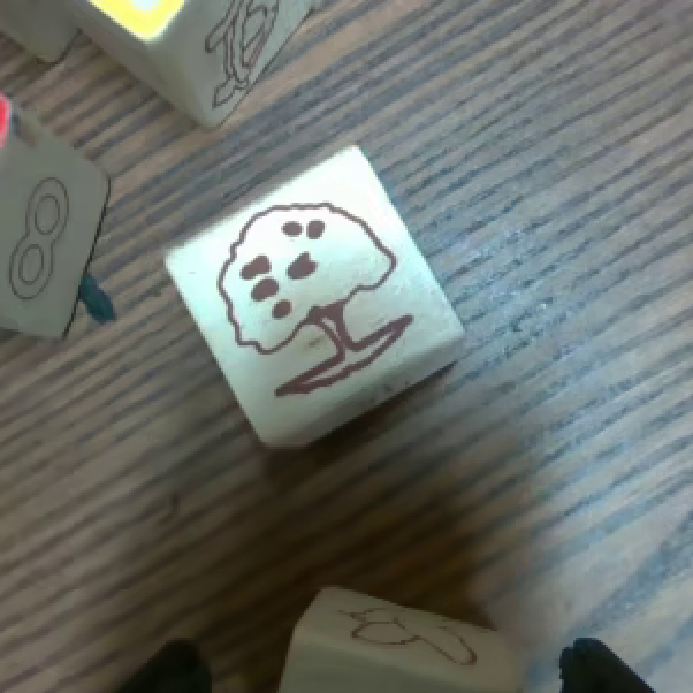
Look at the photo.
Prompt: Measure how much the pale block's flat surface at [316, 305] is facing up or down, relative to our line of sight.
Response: 10° up

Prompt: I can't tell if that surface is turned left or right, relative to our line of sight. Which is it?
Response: left

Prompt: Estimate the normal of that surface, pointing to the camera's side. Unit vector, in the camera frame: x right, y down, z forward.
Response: (-0.11, -0.12, -0.99)

